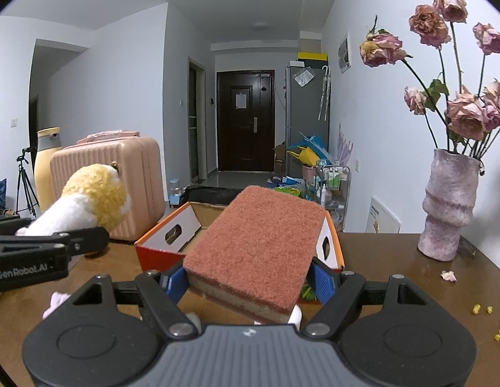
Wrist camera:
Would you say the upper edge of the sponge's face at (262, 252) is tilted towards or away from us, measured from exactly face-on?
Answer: away from us
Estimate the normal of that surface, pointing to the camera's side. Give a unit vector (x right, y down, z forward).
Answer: x=0.01, y=-0.81, z=-0.59
